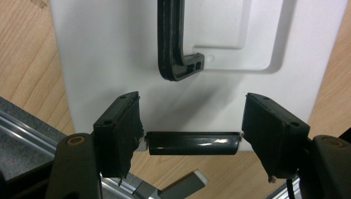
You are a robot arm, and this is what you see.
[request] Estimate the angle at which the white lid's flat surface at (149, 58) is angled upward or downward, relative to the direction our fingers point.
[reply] 1 degree downward
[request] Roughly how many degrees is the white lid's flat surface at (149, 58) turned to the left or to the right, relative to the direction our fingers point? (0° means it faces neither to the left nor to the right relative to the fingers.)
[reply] 4 degrees to the right
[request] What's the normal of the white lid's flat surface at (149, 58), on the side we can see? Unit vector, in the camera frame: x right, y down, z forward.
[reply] (0.07, 0.32, -0.94)
